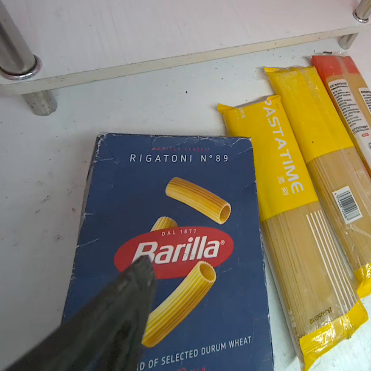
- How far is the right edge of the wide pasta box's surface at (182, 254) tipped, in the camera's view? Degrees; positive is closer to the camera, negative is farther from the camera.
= -2
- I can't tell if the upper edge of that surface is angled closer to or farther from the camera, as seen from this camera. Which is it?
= farther from the camera
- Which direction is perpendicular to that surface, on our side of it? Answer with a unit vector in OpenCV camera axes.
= [0.05, -0.37, -0.93]
